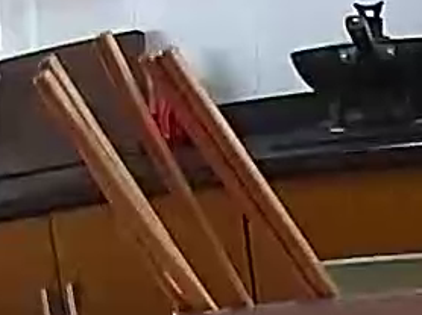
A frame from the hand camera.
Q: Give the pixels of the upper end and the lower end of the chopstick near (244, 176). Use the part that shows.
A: (160, 53) and (330, 299)
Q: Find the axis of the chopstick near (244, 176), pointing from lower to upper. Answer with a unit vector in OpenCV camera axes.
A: [-0.55, -0.77, -0.32]
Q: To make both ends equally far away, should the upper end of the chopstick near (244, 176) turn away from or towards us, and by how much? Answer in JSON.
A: {"turn": "away", "degrees": 21}
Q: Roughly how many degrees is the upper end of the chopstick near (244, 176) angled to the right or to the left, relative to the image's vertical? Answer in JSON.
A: {"direction": "left", "degrees": 35}
